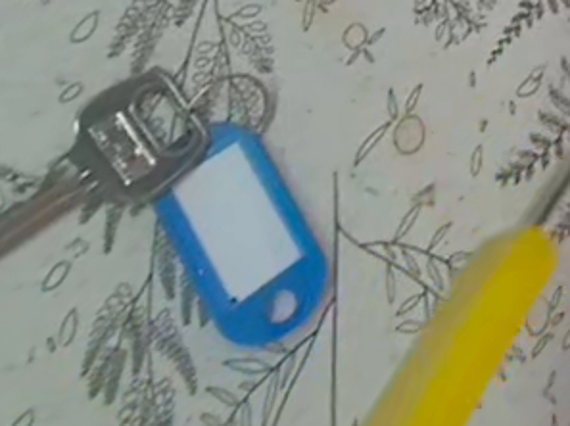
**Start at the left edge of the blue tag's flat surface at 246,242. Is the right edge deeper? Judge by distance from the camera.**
Yes

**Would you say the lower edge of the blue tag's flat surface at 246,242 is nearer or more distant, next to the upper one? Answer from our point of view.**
Nearer

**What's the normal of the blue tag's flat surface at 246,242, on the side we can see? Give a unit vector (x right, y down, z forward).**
[0.29, -0.21, -0.93]

